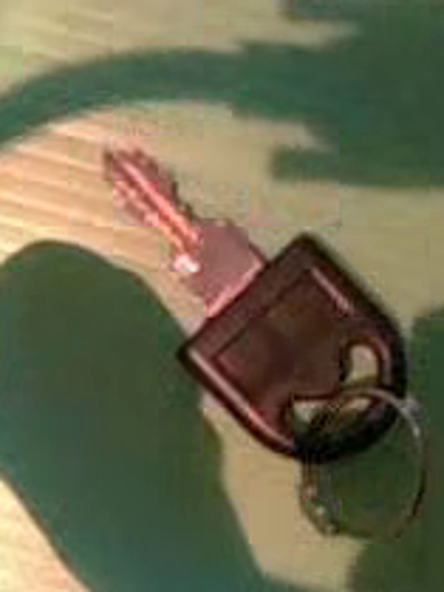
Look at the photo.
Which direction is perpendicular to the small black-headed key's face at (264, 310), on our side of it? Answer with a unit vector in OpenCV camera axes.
(-0.09, 0.01, -1.00)
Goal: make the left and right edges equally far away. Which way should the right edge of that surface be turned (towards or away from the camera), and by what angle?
Turn it 3° away from the camera
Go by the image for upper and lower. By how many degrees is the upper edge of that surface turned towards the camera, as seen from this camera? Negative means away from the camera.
1
